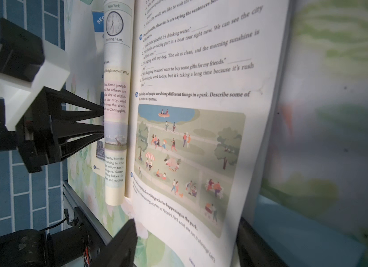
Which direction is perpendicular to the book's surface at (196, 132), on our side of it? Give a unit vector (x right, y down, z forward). [-0.64, 0.03, -0.77]
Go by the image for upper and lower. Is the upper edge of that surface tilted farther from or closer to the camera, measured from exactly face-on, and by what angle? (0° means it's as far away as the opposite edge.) closer by 2 deg
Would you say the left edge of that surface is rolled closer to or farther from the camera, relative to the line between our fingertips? farther
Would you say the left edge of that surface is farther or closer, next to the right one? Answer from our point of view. farther
